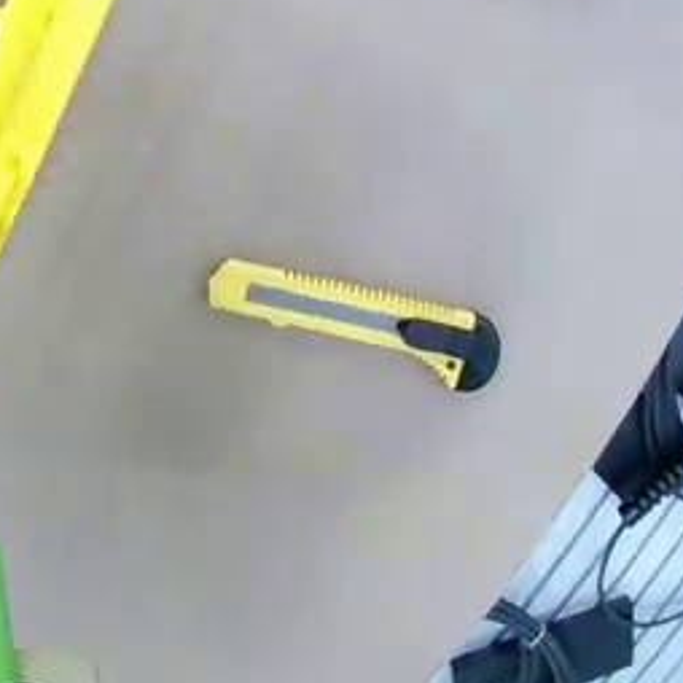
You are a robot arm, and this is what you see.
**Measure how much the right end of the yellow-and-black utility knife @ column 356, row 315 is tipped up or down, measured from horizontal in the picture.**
14° down

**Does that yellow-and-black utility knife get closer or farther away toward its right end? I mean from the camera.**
Farther away

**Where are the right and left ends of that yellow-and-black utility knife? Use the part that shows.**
column 500, row 353 and column 210, row 279

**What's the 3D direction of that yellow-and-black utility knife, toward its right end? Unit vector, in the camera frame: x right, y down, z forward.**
[0.95, 0.23, 0.23]

